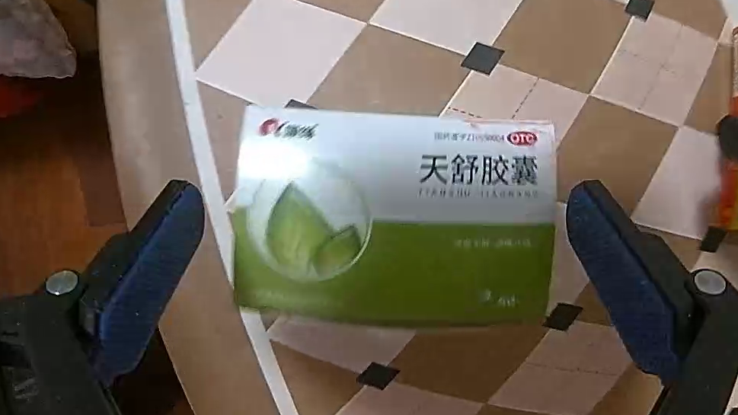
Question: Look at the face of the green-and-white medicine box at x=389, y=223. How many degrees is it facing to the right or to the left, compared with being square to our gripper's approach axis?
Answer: 1° to the left

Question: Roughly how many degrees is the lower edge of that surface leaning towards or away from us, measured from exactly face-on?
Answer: 5° away from us

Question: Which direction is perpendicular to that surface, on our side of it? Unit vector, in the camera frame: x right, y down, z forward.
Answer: x=-0.04, y=0.06, z=-1.00

